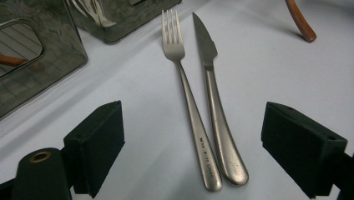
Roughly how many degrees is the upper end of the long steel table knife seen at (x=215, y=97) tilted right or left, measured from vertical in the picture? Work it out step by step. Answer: Ends: upper (x=198, y=12); lower (x=231, y=185)
Result: Left by 11 degrees
